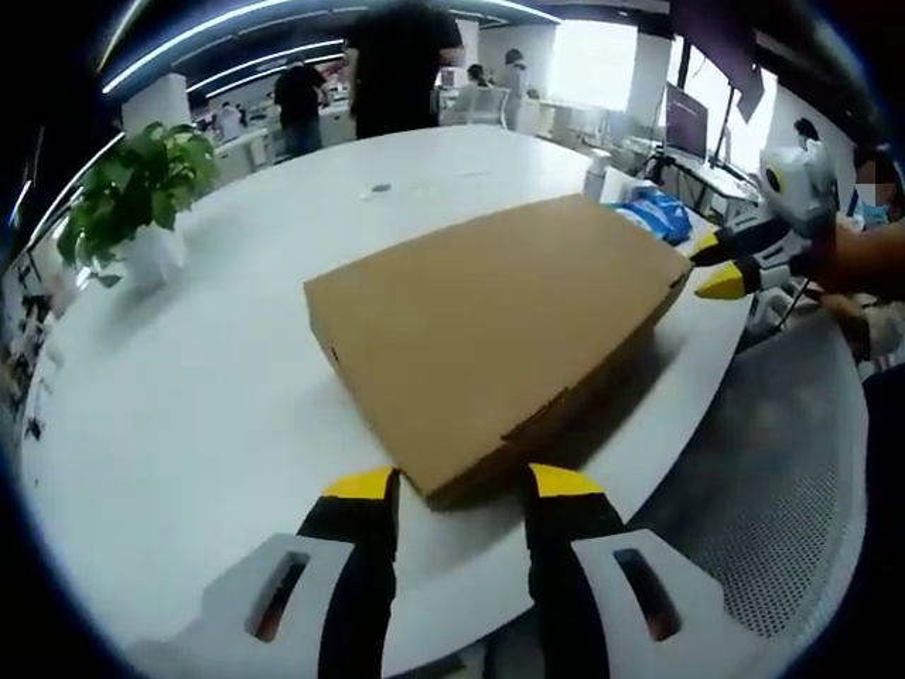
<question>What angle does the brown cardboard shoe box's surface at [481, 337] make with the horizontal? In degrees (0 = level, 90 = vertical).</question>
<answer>2°</answer>
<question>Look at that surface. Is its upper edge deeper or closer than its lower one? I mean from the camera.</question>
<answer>deeper</answer>
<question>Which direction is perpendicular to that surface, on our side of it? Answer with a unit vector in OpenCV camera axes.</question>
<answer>[0.03, -0.63, -0.78]</answer>
